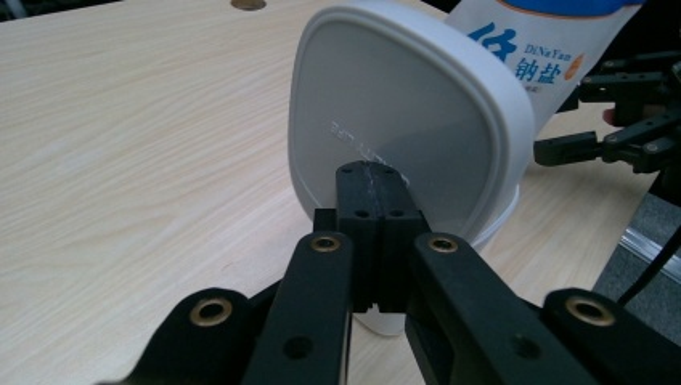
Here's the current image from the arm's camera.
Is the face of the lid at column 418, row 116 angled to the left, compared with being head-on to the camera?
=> yes
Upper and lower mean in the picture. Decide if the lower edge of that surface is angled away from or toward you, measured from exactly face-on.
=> away from me
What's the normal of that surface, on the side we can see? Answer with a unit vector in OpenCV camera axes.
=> [-0.62, 0.42, -0.66]
